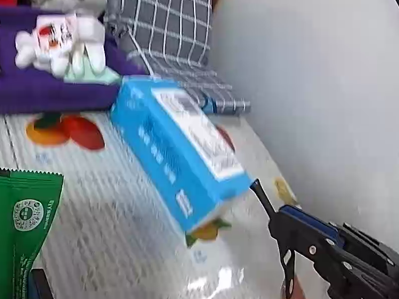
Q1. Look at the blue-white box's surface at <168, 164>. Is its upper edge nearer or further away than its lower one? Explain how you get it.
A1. Normal (right, down, forward): (-0.61, 0.17, -0.78)
Result: Nearer.

